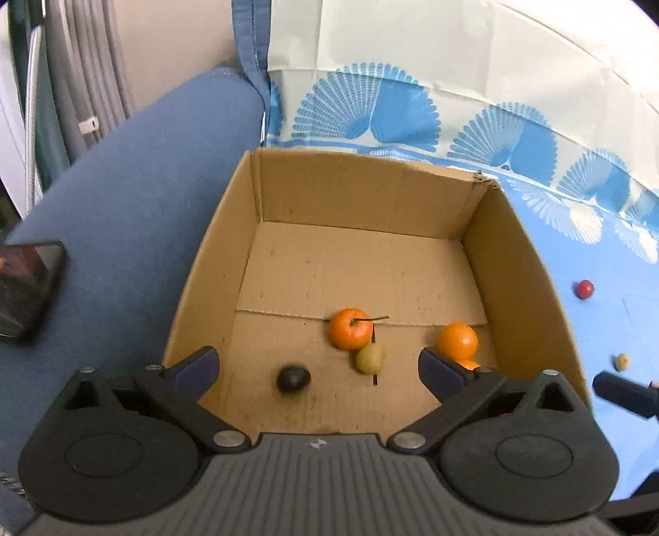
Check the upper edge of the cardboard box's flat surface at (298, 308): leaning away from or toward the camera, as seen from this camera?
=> Away
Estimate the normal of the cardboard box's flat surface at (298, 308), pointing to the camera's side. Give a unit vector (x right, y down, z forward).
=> (0.09, -0.63, -0.77)
